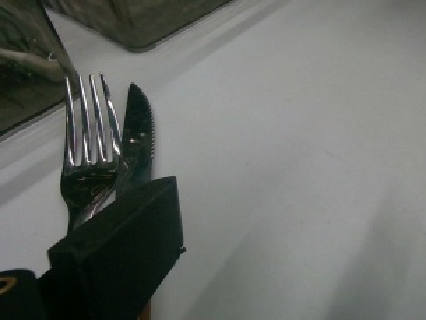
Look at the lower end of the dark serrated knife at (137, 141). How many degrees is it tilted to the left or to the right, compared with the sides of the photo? 4° left
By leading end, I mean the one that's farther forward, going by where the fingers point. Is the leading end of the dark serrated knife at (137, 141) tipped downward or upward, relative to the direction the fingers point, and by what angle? 38° up
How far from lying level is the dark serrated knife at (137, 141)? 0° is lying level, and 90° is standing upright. 0°
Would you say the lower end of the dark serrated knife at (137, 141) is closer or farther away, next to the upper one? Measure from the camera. closer
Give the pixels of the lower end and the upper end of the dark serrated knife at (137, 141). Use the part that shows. (133, 196) and (140, 85)
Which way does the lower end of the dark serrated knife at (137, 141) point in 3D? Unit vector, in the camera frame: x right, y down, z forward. (0.08, 0.79, -0.61)
